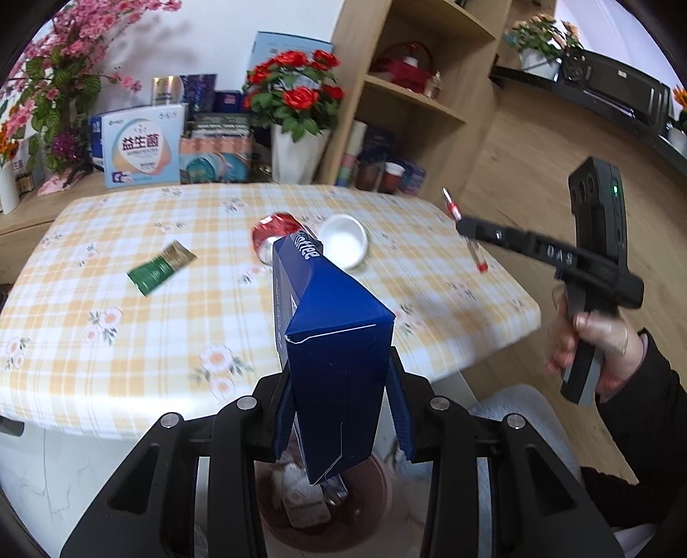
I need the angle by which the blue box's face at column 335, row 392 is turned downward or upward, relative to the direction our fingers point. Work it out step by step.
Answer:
Normal (right, down, forward): x=0.32, y=0.36, z=-0.88
Fingers: x=-0.02, y=-0.24, z=0.97
Result: downward by 8°
